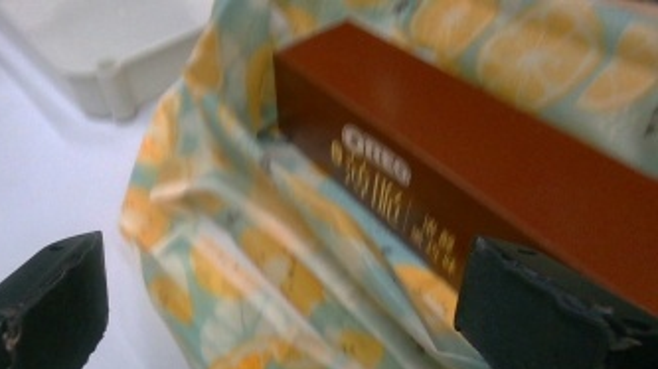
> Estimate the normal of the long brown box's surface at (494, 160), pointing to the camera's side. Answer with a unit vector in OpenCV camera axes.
x=0.03, y=-0.70, z=-0.71
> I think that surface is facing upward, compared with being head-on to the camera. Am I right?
yes
